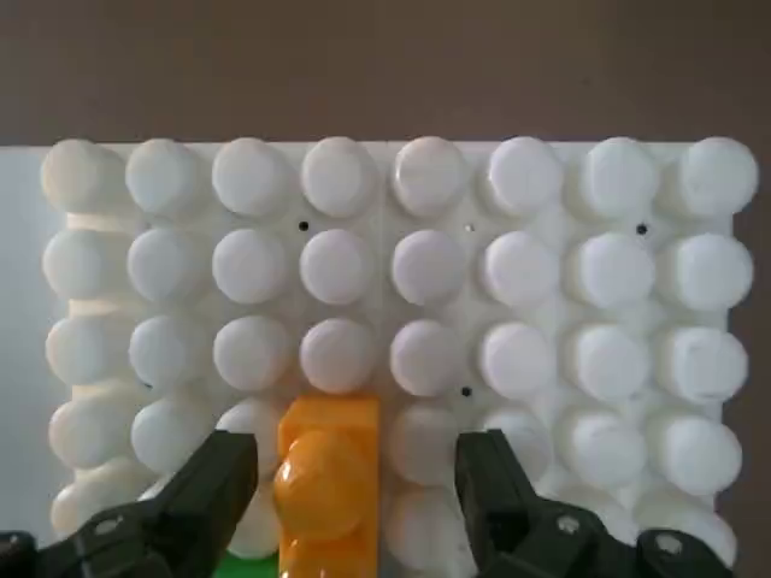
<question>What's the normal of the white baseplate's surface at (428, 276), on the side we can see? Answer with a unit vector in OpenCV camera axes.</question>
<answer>(-0.07, 0.05, -1.00)</answer>
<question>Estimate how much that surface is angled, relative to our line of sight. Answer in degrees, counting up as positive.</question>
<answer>-1</answer>
